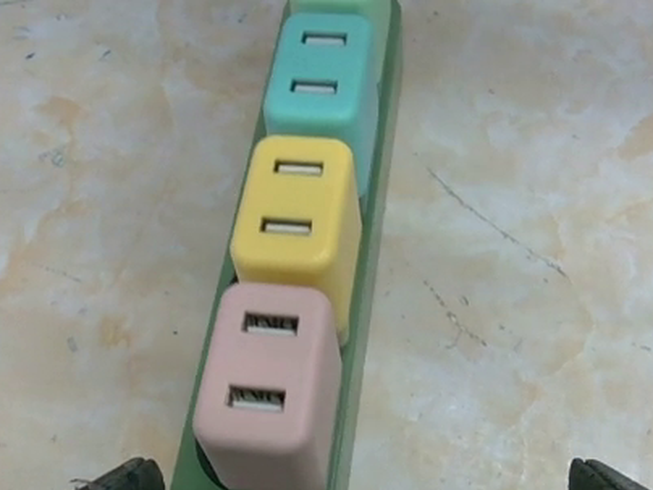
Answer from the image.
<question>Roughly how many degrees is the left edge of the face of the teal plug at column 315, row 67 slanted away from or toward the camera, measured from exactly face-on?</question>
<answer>Away from the camera by 6 deg.</answer>
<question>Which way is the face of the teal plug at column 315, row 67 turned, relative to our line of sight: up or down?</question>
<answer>Up.</answer>
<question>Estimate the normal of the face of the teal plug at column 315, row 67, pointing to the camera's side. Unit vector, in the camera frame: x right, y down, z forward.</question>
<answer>[-0.06, -0.58, -0.81]</answer>
